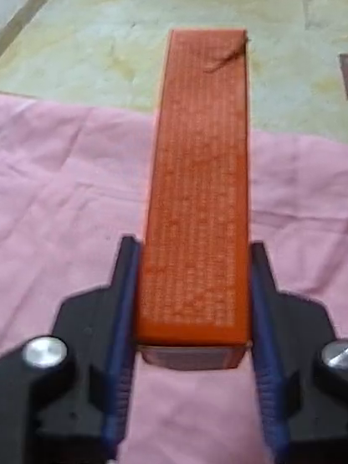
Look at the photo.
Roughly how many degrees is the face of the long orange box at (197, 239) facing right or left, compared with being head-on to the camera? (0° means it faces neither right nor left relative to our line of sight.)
2° left
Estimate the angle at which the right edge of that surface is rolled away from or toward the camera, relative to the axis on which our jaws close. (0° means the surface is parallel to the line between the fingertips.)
3° toward
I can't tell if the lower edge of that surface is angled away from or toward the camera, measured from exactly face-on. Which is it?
Toward
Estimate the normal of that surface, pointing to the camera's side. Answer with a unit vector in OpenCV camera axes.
x=-0.07, y=-0.46, z=-0.88
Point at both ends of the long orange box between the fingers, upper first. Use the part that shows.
(210, 28) and (189, 368)
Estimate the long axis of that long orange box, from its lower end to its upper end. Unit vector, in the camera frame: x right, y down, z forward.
x=0.08, y=-0.89, z=0.44
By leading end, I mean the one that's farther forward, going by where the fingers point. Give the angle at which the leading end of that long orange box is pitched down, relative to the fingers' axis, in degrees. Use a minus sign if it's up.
-38
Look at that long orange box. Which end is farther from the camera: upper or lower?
Upper
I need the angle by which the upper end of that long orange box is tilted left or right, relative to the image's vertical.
4° right
